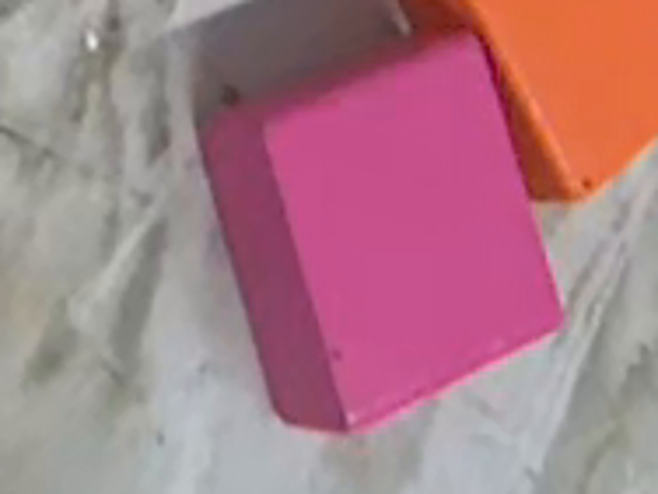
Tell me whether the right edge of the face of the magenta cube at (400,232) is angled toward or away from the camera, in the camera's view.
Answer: Away.
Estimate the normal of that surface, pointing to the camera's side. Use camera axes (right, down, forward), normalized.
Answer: x=0.50, y=0.00, z=-0.87
